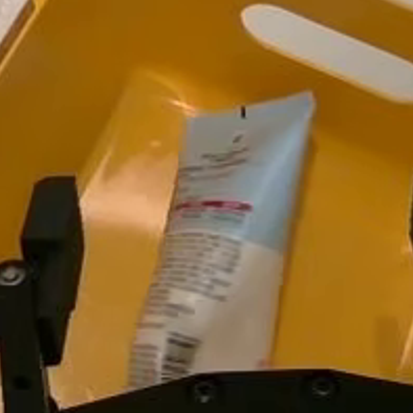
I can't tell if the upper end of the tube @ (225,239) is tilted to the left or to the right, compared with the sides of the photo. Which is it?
Right.
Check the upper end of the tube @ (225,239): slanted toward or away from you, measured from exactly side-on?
Away.
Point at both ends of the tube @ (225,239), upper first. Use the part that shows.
(270,80) and (179,406)
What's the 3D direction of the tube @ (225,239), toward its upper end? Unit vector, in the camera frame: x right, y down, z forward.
[0.27, -0.91, 0.31]
